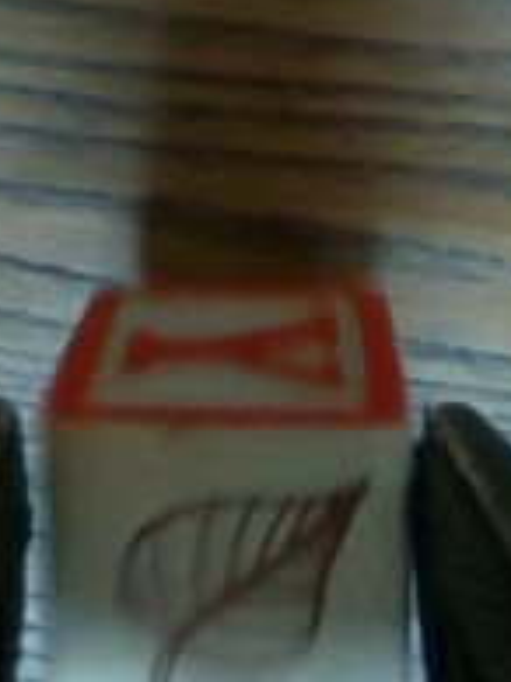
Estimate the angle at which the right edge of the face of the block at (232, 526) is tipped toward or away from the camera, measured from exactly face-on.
Away by 2°
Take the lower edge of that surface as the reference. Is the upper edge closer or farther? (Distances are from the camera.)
Closer
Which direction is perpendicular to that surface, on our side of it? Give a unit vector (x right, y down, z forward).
(0.05, 0.30, -0.95)
